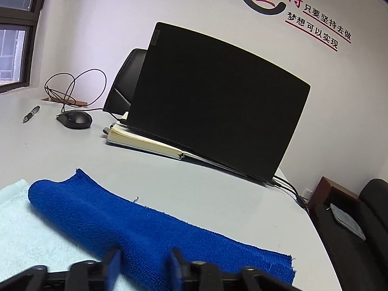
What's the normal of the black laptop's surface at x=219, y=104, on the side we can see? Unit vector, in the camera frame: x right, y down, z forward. [-0.03, 0.24, -0.97]
